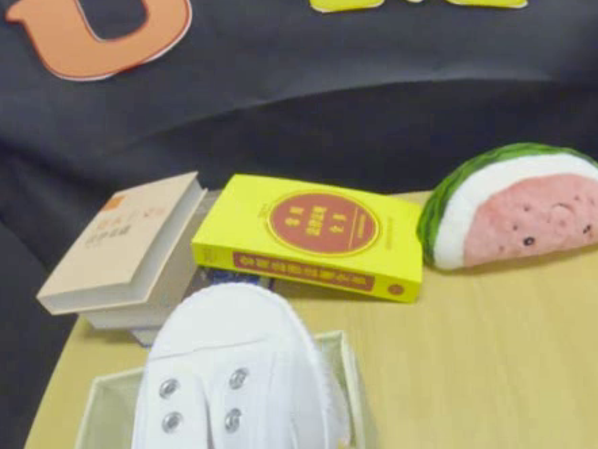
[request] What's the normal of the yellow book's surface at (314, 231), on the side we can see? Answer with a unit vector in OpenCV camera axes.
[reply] x=0.07, y=-0.77, z=-0.63
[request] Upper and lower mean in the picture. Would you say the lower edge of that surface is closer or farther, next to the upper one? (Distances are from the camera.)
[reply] Closer.
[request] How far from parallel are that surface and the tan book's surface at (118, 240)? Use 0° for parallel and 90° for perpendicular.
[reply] 19 deg.
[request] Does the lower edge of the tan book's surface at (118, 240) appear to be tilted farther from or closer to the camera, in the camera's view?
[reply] Closer to the camera.
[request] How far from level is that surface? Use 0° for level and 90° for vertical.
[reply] 3 deg.
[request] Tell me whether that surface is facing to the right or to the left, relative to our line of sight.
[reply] To the left.
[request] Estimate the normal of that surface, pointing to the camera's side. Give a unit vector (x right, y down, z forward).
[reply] x=-0.25, y=-0.80, z=-0.55
